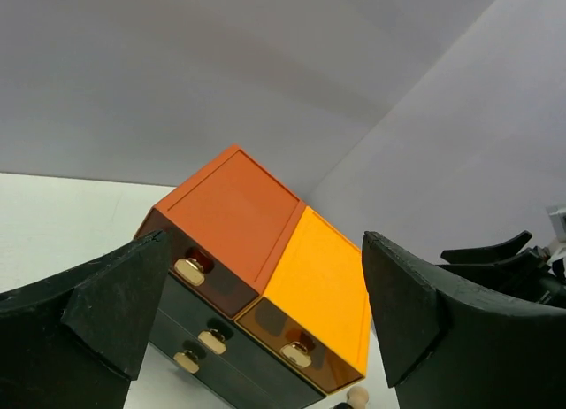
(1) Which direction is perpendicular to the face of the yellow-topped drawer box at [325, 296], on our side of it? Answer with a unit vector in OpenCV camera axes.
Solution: [0.58, -0.63, -0.52]
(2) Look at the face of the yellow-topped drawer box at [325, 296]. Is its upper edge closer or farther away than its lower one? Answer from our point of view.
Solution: farther away
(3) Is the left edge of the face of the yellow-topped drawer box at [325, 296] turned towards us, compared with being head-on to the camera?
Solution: yes
